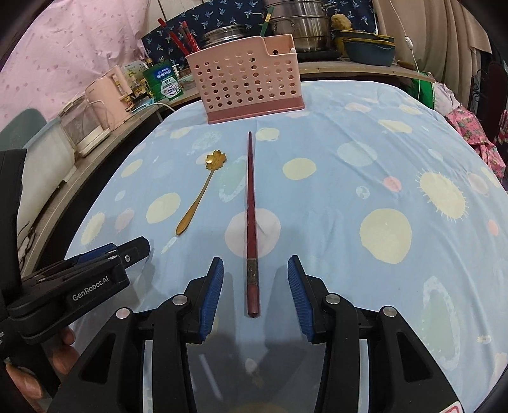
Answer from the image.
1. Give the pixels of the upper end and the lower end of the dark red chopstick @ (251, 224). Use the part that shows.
(250, 131) and (253, 317)
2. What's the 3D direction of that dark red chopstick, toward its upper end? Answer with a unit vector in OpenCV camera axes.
x=-0.02, y=-0.72, z=0.69
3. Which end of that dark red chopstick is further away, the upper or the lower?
Upper
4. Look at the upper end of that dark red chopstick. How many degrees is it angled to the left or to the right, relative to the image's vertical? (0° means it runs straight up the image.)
Left by 1°
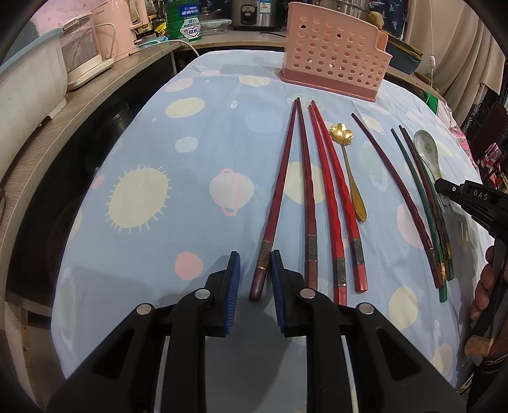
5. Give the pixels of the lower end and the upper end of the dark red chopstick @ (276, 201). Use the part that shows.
(253, 301) and (295, 100)
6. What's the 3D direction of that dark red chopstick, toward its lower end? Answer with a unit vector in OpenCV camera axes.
x=-0.23, y=0.83, z=-0.51
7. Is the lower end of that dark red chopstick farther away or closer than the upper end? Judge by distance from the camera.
Closer
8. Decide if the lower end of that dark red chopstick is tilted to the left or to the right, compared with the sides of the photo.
Left
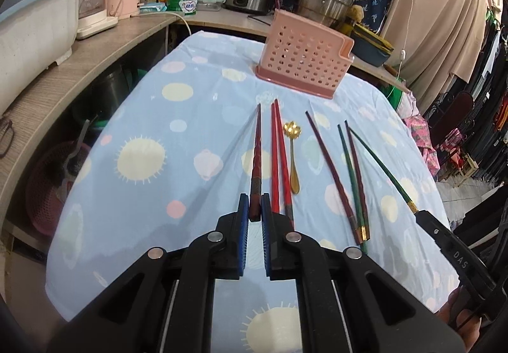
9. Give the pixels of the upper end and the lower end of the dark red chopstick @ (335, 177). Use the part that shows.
(305, 111) and (360, 244)
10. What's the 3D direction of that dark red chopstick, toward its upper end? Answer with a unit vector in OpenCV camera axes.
x=-0.15, y=-0.85, z=0.50
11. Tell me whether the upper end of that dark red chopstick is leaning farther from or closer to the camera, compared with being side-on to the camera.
Farther
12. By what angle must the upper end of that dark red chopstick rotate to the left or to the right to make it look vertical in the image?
Turn it right by 22°
